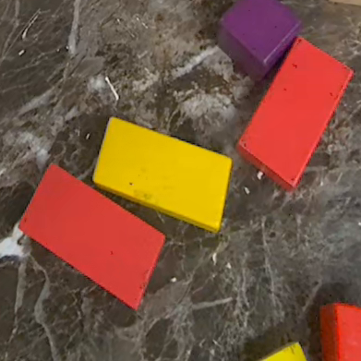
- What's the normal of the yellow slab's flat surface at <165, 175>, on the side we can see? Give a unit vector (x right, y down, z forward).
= (0.01, -0.18, -0.98)
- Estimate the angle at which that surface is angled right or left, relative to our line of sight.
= 0°
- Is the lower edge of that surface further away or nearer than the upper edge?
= nearer
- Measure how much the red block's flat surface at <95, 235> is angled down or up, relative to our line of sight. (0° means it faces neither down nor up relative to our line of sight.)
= up by 7°
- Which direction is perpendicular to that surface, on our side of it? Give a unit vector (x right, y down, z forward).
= (0.01, -0.18, -0.98)
